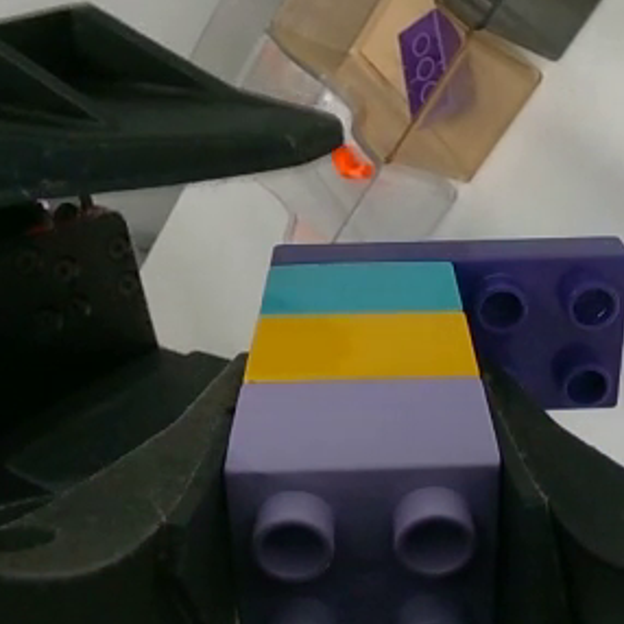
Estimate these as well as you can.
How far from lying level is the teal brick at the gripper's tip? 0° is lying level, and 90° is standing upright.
39 degrees
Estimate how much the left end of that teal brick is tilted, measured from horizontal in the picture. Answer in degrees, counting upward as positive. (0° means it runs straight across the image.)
-1
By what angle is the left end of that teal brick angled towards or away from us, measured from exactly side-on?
8 degrees away
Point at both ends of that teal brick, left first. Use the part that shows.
x=260, y=289 and x=461, y=287
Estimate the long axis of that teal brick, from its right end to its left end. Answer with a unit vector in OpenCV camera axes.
[-0.98, 0.00, 0.19]
